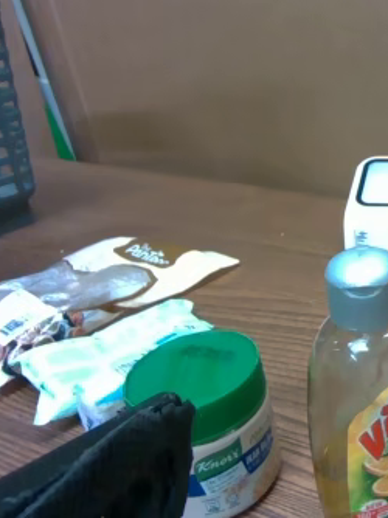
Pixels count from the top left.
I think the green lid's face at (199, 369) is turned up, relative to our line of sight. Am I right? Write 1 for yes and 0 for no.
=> 1
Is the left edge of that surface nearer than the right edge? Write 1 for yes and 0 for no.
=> 0
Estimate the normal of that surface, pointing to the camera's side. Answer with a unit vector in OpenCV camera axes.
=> (-0.22, -0.88, -0.43)
